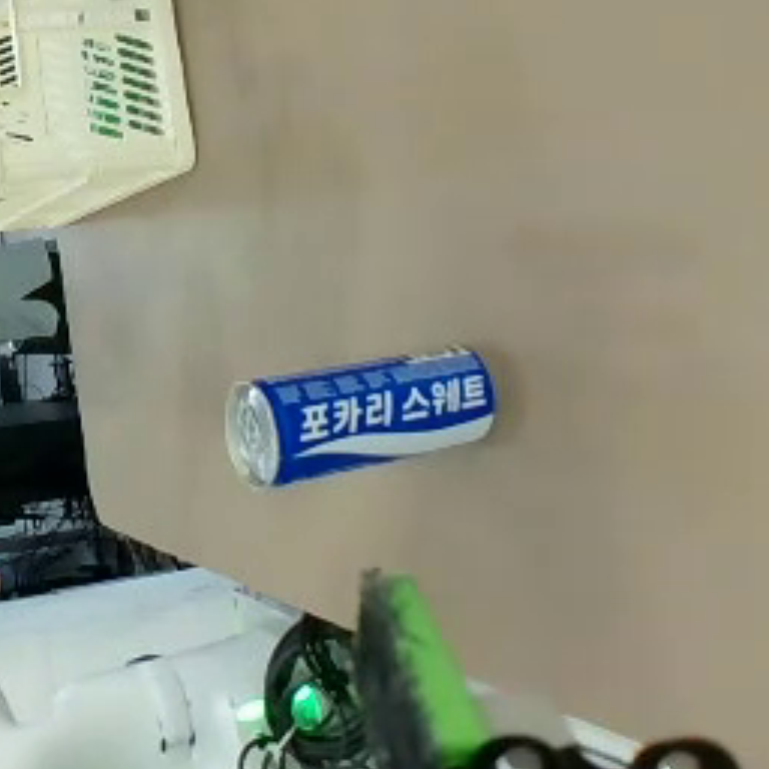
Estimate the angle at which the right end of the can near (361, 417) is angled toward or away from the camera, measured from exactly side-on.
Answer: Away from the camera by 26 deg
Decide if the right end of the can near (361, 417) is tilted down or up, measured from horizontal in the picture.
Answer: Up
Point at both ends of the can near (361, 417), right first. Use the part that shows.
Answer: (495, 390) and (227, 442)
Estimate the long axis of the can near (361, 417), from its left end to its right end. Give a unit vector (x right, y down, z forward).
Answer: x=0.87, y=-0.16, z=0.46
